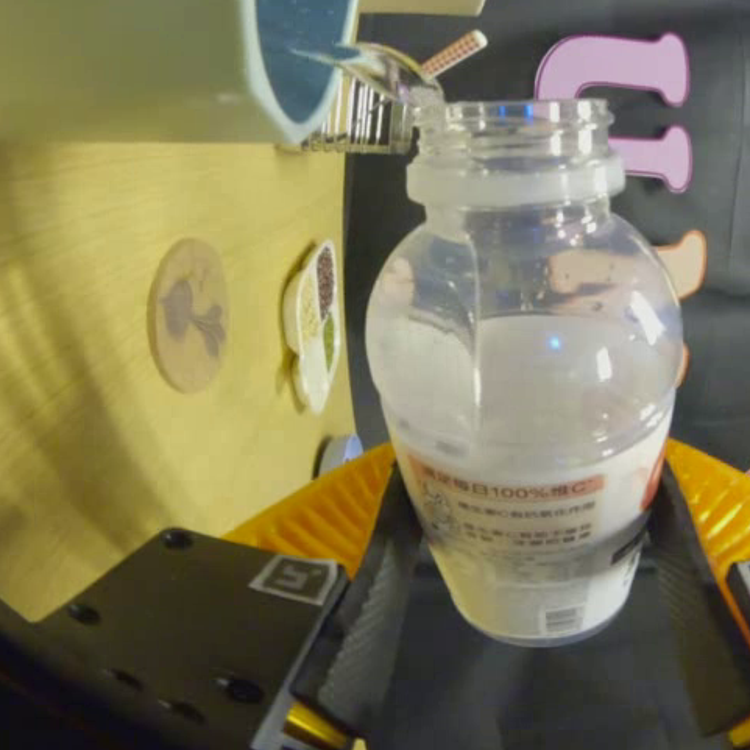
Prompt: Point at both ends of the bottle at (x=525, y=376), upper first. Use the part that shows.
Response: (x=511, y=100) and (x=547, y=645)

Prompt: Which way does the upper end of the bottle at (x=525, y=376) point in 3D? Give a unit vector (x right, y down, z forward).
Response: x=-0.11, y=-0.93, z=-0.34

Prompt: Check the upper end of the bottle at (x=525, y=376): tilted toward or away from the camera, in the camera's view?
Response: toward

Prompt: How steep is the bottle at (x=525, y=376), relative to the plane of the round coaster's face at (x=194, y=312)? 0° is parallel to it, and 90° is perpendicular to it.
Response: 3 degrees

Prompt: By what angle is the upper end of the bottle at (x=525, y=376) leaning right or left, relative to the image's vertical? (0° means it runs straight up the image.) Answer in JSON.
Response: {"direction": "left", "degrees": 4}

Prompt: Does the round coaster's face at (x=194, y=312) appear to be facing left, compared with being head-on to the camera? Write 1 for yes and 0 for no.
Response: 0

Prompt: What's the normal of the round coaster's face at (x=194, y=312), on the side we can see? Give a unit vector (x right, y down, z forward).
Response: x=0.99, y=-0.01, z=-0.12

